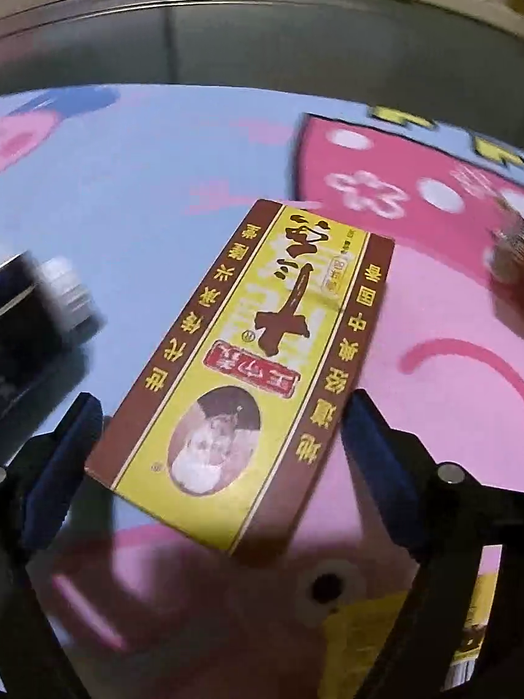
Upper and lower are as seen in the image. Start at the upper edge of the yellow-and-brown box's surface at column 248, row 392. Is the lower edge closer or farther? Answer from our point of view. Closer
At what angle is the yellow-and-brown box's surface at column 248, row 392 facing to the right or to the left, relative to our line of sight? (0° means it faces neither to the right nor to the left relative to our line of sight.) 1 degree to the right
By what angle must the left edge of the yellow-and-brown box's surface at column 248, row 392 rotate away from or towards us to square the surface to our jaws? Turn it 3 degrees towards us
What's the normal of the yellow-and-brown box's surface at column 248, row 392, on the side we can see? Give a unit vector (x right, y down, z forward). [0.05, -0.40, -0.91]
